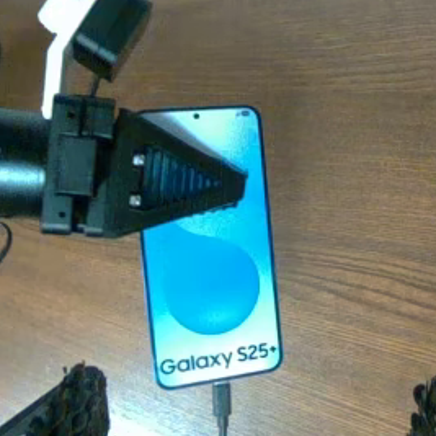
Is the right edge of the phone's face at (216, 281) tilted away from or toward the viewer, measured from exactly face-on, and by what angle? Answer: Away by 10 deg
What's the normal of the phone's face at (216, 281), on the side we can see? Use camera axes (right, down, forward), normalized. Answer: x=0.18, y=0.01, z=-0.98
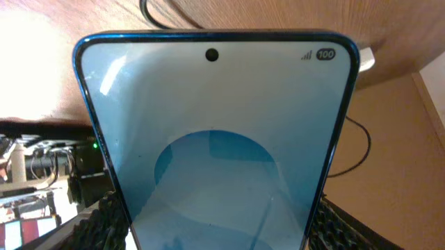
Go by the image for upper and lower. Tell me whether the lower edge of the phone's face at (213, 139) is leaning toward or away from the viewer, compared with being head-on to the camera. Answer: Away
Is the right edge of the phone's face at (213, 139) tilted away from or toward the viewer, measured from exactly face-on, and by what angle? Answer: Toward by 4 deg
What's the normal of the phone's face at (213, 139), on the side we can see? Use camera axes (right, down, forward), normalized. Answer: x=-0.03, y=0.48, z=-0.87
